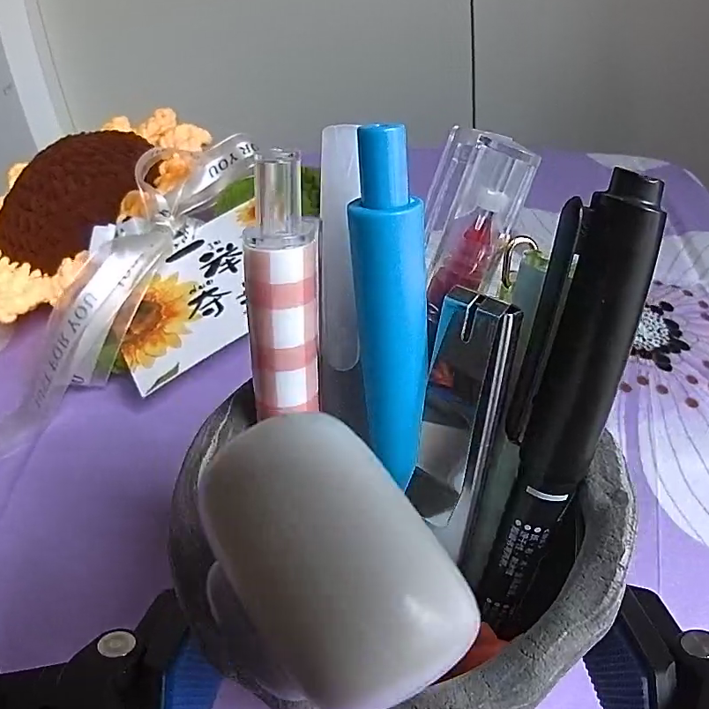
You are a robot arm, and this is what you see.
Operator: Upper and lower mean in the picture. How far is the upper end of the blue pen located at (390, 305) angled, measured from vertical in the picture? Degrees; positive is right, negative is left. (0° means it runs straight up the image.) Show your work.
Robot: Ends: upper (381, 123); lower (400, 489)
Result: -3
